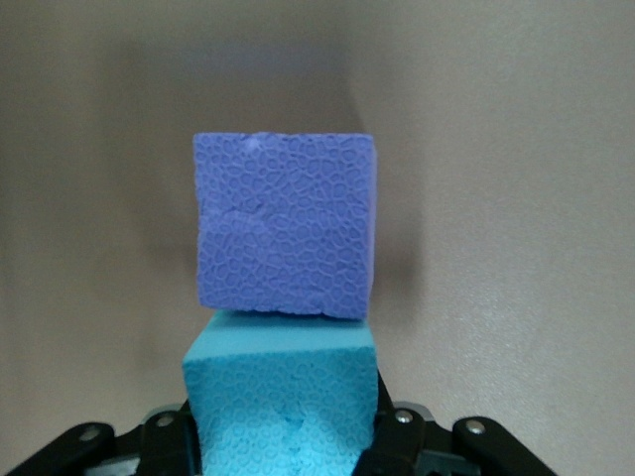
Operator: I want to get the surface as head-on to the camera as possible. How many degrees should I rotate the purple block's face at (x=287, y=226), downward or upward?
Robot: Turn it 5° upward.
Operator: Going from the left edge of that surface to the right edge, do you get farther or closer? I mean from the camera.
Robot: Closer.
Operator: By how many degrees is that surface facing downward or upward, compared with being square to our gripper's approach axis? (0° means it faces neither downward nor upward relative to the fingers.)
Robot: 1° downward.
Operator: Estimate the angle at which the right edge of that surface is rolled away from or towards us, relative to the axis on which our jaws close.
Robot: 9° towards us.
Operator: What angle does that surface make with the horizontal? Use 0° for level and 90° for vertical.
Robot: 2°.
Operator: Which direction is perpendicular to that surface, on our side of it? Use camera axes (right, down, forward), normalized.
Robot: [-0.15, 0.12, -0.98]
